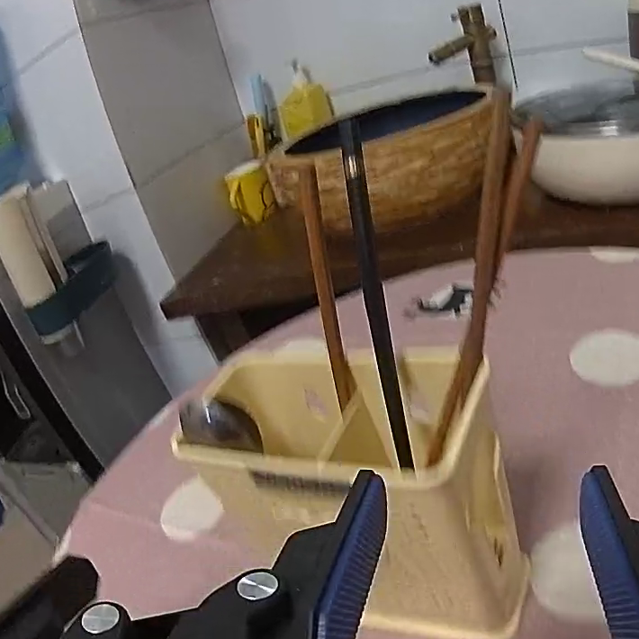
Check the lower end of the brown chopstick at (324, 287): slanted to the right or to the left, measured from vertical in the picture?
To the right
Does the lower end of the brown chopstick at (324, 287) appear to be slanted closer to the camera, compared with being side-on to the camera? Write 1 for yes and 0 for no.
0
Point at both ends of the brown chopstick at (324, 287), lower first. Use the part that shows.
(348, 409) and (304, 164)
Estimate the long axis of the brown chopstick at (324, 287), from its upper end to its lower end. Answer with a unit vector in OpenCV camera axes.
[0.19, 0.94, 0.27]
